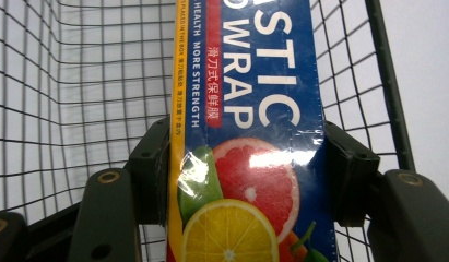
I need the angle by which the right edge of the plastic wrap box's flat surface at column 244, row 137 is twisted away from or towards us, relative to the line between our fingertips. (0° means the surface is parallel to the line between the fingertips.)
Away from us by 1°.
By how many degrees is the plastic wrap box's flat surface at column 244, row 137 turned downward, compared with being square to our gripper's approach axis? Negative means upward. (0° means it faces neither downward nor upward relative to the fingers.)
-30
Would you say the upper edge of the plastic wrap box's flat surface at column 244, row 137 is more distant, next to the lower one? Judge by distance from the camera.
Yes.
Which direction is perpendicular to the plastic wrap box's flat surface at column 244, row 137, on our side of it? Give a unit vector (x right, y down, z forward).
x=0.04, y=-0.22, z=-0.97
